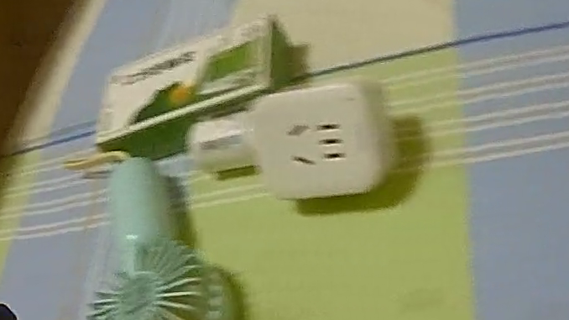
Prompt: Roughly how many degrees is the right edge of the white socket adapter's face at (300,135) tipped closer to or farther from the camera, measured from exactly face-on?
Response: 24° closer.

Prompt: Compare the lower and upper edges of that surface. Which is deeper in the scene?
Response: Lower.

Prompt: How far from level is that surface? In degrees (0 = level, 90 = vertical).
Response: 45°.

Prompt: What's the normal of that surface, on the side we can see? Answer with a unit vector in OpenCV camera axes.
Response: [-0.42, 0.20, -0.89]

